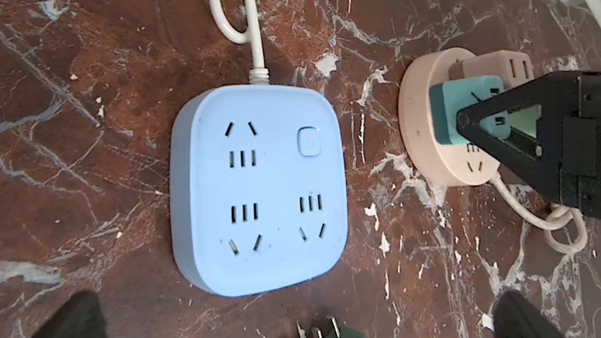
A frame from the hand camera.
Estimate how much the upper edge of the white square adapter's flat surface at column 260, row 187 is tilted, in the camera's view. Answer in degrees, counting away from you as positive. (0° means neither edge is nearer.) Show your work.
Normal (right, down, forward): [0.59, -0.04, -0.81]
Result: 0

